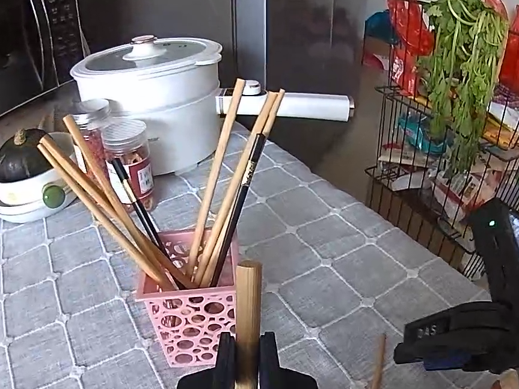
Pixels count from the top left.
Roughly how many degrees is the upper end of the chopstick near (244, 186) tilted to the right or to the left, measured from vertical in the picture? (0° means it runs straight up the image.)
20 degrees to the right
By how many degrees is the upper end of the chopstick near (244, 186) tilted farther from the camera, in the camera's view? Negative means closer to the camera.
-8
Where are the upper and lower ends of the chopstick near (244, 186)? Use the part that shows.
(280, 89) and (209, 285)
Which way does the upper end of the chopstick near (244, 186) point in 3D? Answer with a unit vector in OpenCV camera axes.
x=0.34, y=-0.93, z=-0.13
